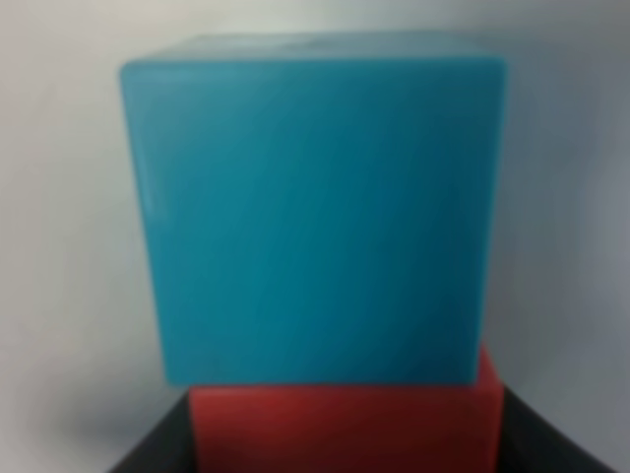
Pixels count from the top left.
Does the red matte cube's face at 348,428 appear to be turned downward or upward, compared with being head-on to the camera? Down
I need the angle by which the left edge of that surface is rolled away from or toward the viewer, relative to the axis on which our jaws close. 3 degrees away
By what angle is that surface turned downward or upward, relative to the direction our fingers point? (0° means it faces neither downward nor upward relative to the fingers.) 1 degree down
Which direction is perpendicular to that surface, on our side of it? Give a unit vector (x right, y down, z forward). x=-0.02, y=0.41, z=-0.91
